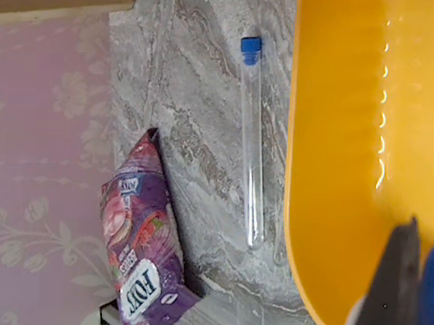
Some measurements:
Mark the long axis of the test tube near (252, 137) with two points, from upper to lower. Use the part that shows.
(249, 37) and (255, 247)
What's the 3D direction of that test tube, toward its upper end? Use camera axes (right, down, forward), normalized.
(-0.09, -0.96, -0.27)
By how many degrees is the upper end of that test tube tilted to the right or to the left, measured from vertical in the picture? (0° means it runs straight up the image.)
to the left by 2 degrees
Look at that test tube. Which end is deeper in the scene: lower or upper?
the lower end
